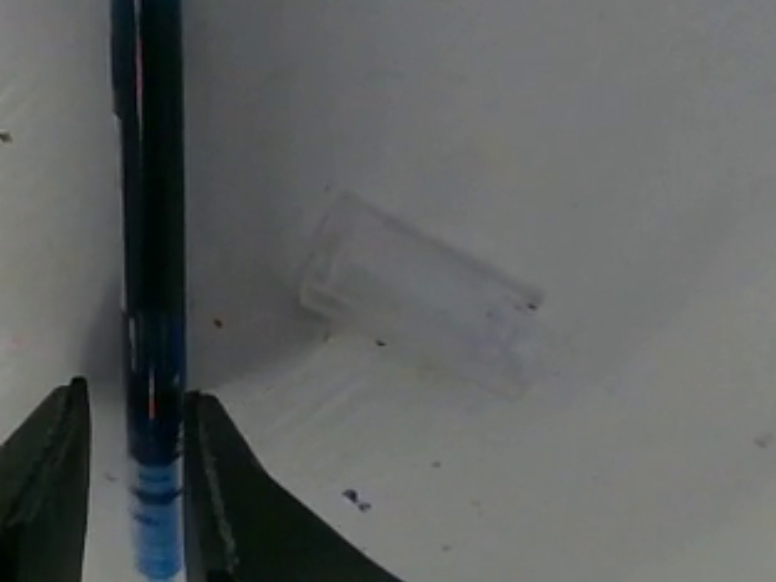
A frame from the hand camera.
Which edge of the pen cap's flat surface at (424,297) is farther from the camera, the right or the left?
The right edge

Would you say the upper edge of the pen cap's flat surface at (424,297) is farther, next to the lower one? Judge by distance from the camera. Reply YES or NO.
NO

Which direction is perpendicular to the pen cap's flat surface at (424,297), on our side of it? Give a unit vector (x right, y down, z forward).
[0.27, 0.49, -0.83]

